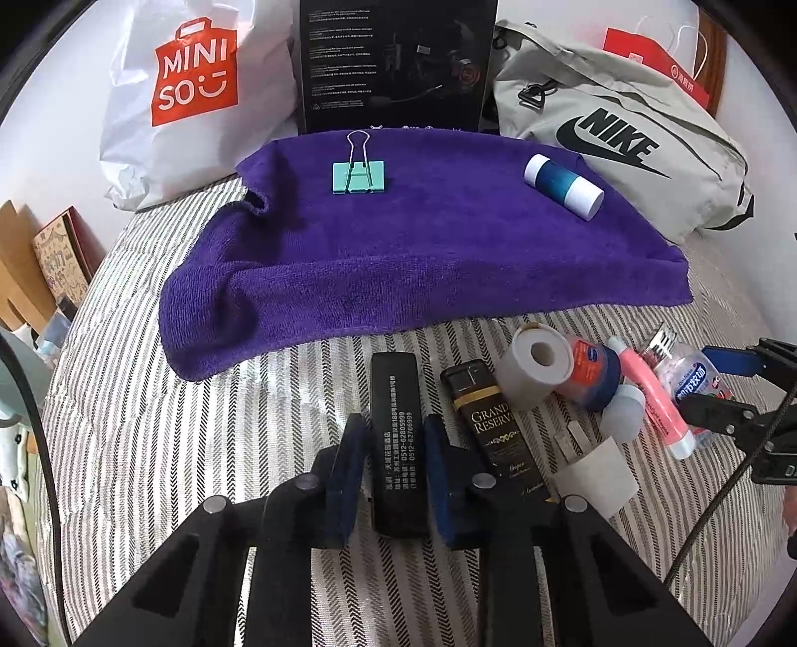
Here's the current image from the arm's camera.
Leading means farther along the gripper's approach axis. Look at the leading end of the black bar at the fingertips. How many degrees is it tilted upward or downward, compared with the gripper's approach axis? 42 deg up.
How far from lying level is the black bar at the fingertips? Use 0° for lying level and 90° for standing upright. 0 deg.
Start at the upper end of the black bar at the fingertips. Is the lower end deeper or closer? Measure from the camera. Closer.
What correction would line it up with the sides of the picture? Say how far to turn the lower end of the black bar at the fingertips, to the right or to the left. Turn it 2 deg left.
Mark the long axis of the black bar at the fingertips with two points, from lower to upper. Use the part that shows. 401,540 and 393,352
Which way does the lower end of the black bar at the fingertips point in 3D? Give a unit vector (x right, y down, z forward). x=0.04, y=0.80, z=-0.60
